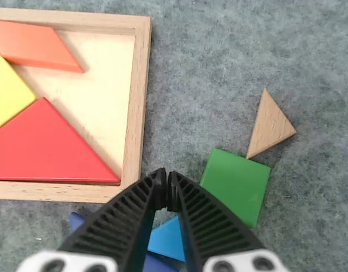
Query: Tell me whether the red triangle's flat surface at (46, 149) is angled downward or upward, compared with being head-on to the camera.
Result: Up
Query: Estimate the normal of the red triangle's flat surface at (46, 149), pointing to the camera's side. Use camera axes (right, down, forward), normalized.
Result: [0.04, -0.25, -0.97]
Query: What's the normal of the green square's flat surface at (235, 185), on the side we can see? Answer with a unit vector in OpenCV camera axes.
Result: [-0.02, -0.28, -0.96]
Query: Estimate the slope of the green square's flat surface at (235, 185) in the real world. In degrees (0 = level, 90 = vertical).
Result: 2°
